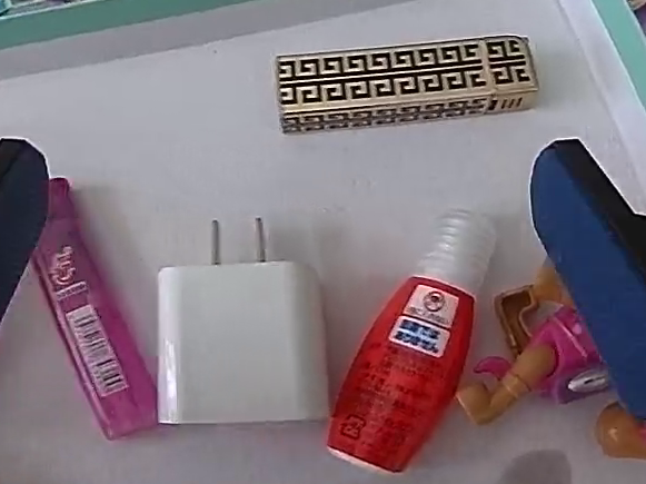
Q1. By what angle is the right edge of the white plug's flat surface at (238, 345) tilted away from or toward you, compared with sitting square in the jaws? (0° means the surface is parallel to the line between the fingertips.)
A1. Toward by 3°.

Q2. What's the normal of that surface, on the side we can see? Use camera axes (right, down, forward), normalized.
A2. [0.00, -0.23, -0.97]

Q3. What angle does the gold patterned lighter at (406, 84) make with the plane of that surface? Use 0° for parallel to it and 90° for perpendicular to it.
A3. 2°.

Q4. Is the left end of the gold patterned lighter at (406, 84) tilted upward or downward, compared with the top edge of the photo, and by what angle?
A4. Down by 8°.

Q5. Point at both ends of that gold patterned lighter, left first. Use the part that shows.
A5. (277, 100) and (534, 64)

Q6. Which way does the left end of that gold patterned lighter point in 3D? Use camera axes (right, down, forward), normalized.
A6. [-0.99, 0.11, 0.00]

